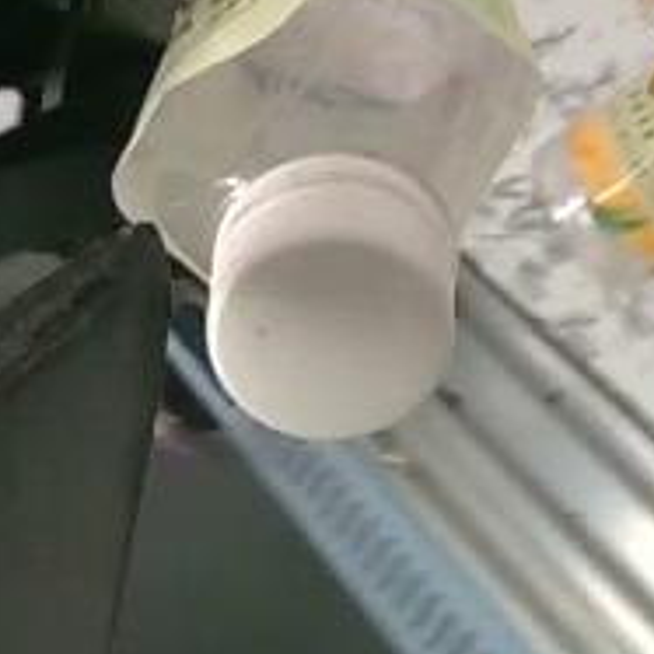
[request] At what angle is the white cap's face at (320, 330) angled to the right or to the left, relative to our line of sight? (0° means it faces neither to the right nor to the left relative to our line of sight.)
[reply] 0°
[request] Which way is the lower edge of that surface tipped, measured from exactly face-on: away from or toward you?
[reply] away
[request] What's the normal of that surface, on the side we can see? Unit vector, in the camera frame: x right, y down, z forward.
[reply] x=0.01, y=0.47, z=-0.88
